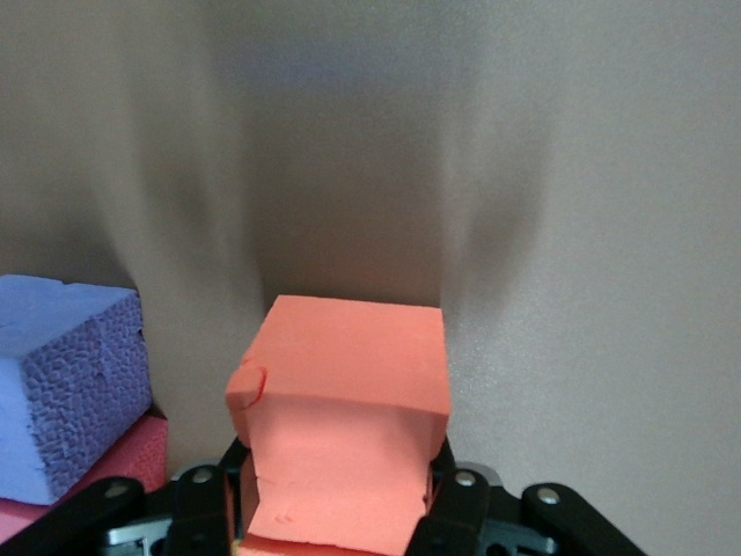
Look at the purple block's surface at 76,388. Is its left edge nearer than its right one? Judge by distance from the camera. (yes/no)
Yes
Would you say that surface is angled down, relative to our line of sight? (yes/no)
Yes
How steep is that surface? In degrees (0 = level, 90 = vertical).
88 degrees
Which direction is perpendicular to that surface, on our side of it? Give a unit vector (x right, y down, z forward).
(0.99, 0.11, -0.12)
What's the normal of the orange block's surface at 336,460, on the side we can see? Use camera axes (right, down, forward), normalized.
(-0.12, 0.38, -0.92)
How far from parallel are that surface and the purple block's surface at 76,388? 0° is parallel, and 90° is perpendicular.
88 degrees
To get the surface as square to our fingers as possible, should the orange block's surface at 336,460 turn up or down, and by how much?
Turn it up by 18 degrees
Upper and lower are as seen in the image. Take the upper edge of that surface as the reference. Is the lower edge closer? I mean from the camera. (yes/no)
No
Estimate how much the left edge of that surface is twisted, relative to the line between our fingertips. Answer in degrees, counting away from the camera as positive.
7
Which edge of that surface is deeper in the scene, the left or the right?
Left
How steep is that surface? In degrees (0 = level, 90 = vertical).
2 degrees
